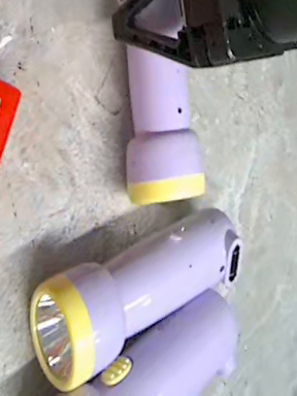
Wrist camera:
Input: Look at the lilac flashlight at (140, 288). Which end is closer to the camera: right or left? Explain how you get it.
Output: Ends: right (235, 229); left (35, 353)
Axis, left to right (right, down, forward): x=0.80, y=-0.33, z=0.50
Result: Left
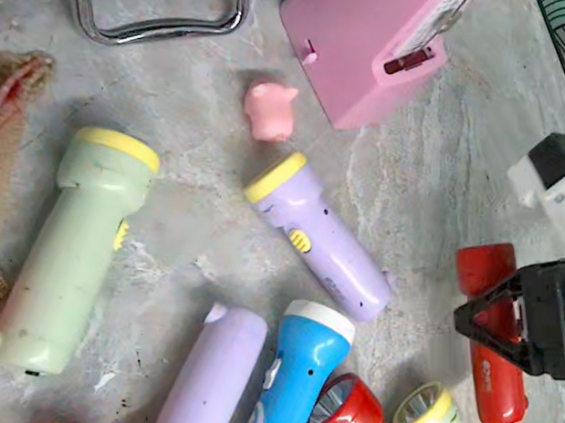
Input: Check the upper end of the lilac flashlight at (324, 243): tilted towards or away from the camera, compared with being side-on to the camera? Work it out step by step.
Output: Ends: upper (267, 170); lower (381, 314)
Axis, lower to upper (right, down, forward): x=-0.63, y=-0.76, z=-0.15
Result: Towards
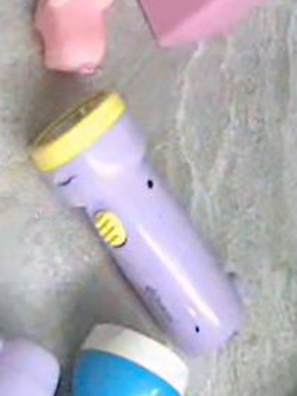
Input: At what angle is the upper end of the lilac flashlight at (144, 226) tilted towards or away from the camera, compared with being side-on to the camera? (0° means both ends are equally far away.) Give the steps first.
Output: Ends: upper (67, 112); lower (223, 345)
Axis, lower to upper (right, down, forward): x=-0.57, y=-0.77, z=-0.30
Result: 19 degrees towards
